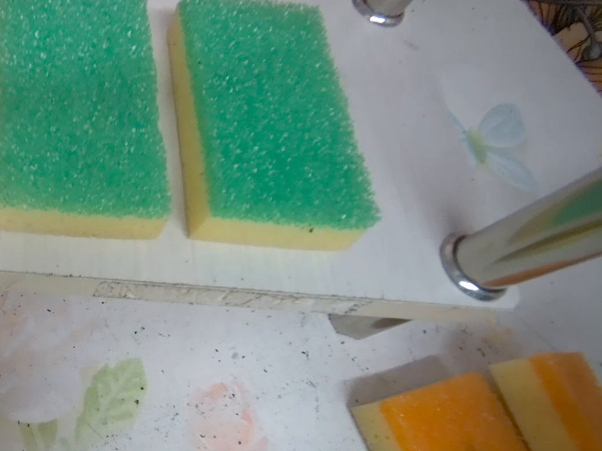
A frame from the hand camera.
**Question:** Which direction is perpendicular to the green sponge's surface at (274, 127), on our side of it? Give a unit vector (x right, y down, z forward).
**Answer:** (0.59, -0.50, -0.64)

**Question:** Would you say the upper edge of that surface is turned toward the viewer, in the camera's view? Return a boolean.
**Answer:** False

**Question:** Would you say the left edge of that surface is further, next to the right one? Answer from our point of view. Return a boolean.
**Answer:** False

